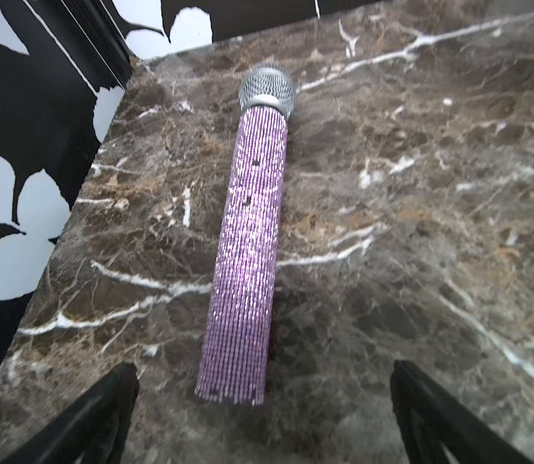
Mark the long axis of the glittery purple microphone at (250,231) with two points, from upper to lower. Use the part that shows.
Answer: (272,65) and (227,403)
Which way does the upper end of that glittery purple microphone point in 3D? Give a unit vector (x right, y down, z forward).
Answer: x=0.10, y=-0.90, z=0.41
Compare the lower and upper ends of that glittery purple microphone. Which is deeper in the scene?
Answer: the upper end
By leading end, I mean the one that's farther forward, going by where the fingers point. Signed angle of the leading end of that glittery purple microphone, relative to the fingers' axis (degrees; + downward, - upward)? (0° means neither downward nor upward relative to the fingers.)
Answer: -37
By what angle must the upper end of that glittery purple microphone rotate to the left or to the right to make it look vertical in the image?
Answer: turn it to the left by 8°
